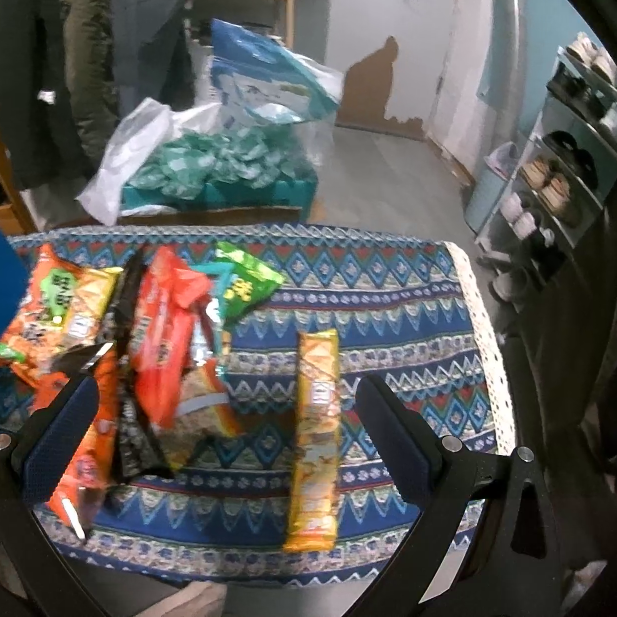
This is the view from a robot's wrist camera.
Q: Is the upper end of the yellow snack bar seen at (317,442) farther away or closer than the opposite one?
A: farther away
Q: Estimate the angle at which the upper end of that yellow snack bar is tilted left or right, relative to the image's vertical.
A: 2 degrees right
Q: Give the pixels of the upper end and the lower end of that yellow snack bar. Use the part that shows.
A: (317,330) and (308,551)
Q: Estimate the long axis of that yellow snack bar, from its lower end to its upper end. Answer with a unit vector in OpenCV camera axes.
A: x=-0.03, y=-0.79, z=0.61
